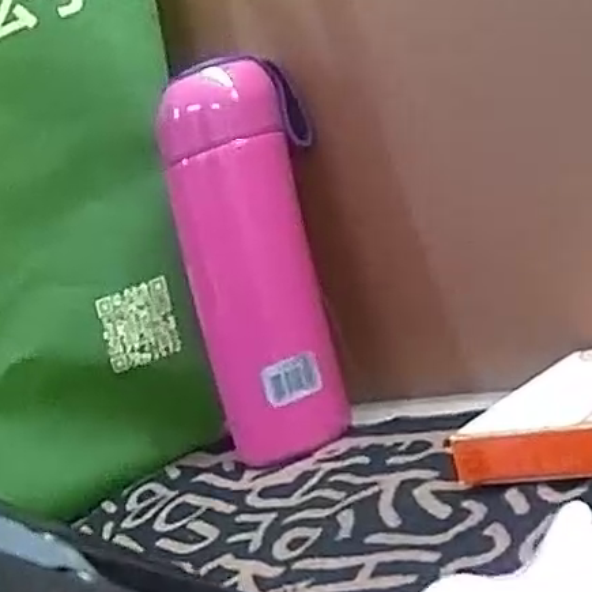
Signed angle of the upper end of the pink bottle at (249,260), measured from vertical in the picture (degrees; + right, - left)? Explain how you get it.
Ends: upper (216,60); lower (296,459)
Result: -11

